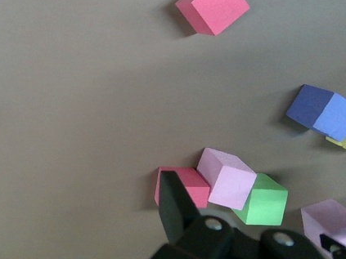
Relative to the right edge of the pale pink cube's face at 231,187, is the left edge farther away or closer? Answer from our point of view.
closer

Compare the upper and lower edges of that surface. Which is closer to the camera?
the upper edge

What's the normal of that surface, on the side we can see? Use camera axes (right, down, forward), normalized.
(0.33, 0.37, -0.87)

